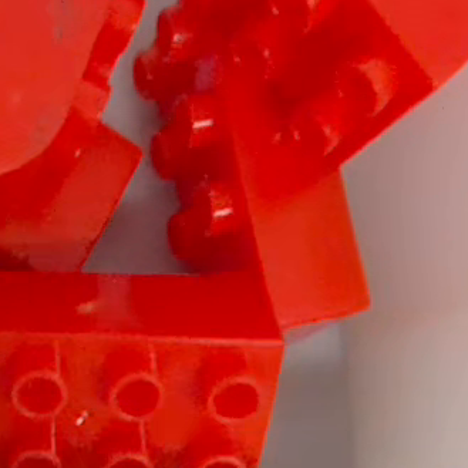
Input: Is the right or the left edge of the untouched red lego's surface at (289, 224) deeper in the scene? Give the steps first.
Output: Normal (right, down, forward): x=0.32, y=-0.25, z=-0.91
Result: The right edge
